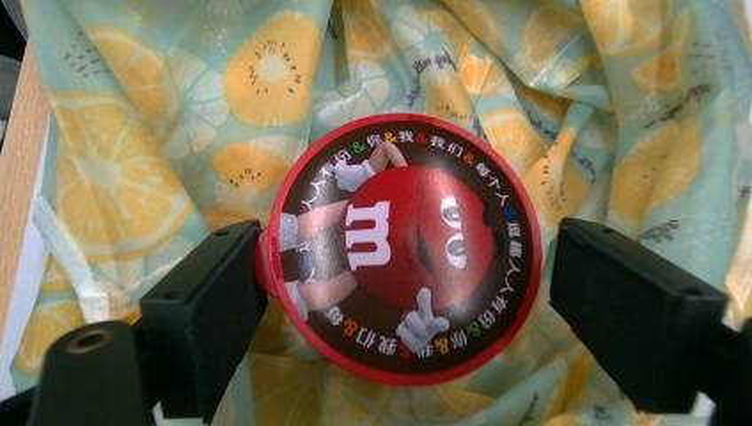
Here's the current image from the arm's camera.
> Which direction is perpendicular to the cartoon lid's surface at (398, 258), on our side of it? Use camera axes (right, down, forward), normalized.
(0.06, -0.18, -0.98)
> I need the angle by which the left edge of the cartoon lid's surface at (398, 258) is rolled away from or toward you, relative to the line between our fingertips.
3 degrees toward.
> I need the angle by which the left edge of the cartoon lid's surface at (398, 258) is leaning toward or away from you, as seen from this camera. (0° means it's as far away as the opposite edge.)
7 degrees toward.
